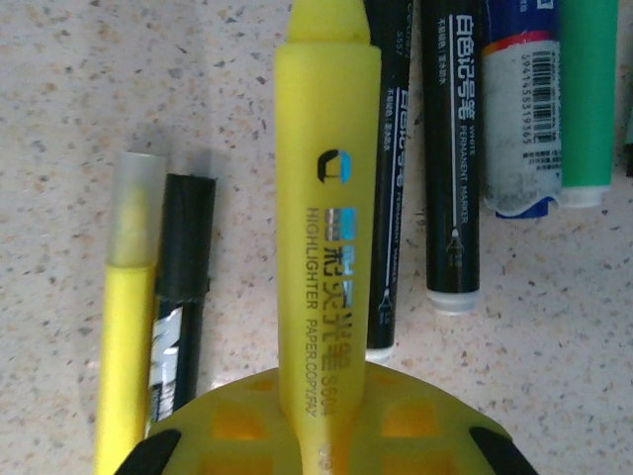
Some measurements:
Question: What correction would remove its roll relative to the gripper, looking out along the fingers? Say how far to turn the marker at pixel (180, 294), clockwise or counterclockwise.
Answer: turn it 9° CCW

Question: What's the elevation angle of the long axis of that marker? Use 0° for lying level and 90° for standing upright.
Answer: 3°

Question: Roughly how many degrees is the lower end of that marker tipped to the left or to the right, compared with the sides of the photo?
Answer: 5° left

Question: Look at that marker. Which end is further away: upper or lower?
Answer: lower

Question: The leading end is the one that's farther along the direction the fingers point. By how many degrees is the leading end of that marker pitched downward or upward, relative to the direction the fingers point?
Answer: 70° up

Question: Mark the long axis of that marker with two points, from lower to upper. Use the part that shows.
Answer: (169, 422) and (191, 176)

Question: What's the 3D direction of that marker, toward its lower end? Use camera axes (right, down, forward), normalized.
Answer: x=-0.13, y=0.99, z=0.10

